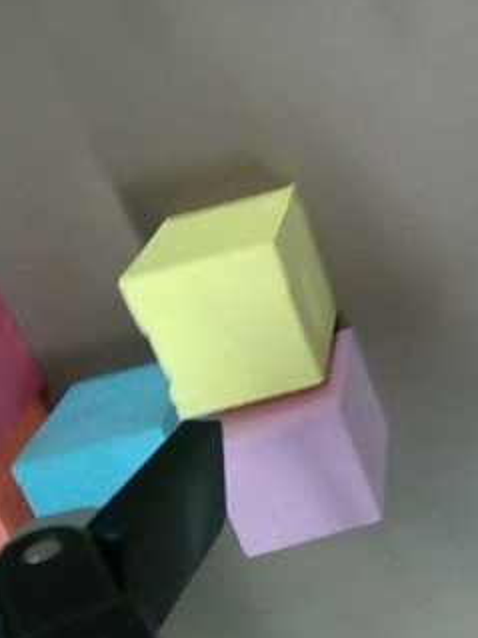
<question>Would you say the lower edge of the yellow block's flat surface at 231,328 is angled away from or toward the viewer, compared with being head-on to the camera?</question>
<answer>away from the viewer</answer>
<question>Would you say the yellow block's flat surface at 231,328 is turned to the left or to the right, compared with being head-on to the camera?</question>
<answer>to the left</answer>
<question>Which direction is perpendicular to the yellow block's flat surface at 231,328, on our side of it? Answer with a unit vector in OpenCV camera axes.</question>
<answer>(-0.18, 0.48, -0.86)</answer>
